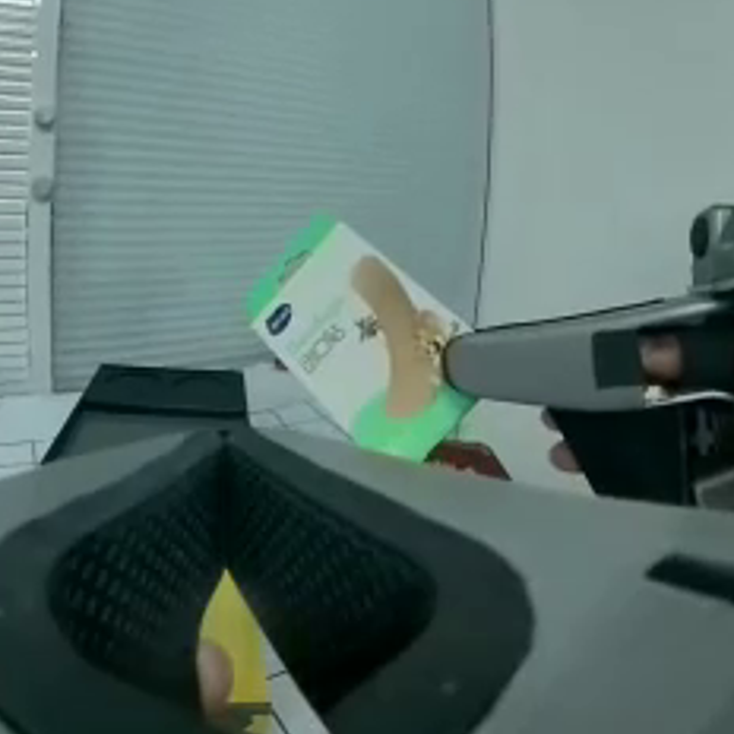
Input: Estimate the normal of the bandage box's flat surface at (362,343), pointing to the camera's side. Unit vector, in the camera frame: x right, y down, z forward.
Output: [-0.19, -0.08, -0.98]
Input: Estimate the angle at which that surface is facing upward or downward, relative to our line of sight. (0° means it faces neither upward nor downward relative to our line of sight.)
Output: up by 7 deg
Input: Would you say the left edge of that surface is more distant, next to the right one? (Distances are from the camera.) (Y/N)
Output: Y
